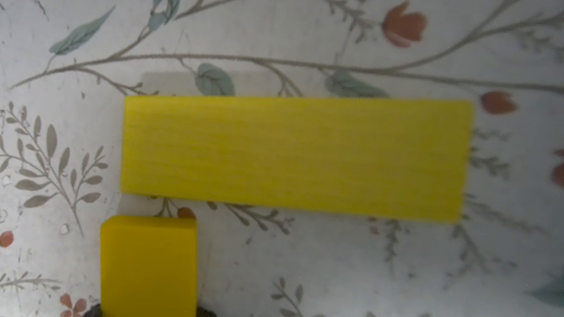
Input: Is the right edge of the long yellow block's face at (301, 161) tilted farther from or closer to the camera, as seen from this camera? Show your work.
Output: Normal (right, down, forward): x=0.19, y=0.03, z=-0.98
Result: Farther.
